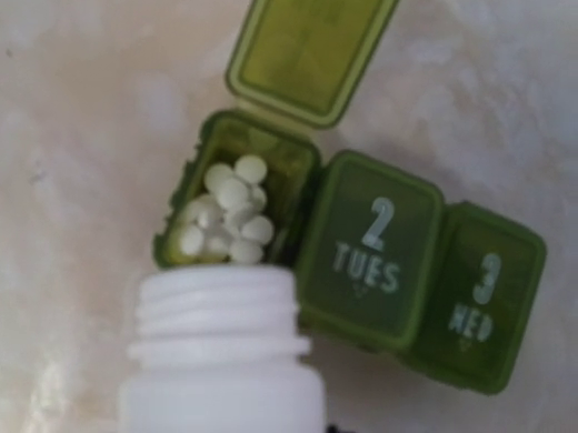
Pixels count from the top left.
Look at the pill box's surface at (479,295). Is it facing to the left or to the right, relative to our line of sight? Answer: right
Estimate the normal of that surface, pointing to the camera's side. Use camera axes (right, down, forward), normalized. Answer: [0.15, -0.15, -0.98]
